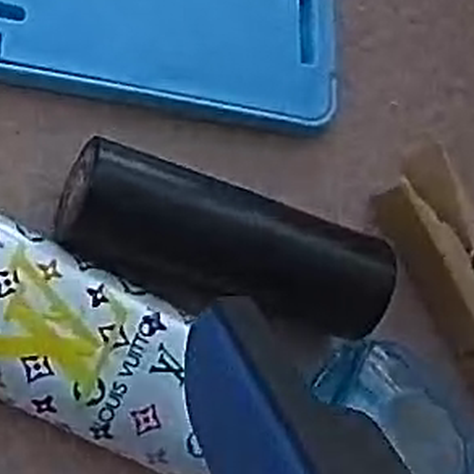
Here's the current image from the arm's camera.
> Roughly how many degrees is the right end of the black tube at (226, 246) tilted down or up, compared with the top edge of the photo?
down by 17 deg
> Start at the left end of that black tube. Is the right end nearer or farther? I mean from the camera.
farther
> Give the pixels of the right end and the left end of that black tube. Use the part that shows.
(390, 297) and (61, 194)
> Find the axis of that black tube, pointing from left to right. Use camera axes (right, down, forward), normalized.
[0.90, 0.29, 0.34]
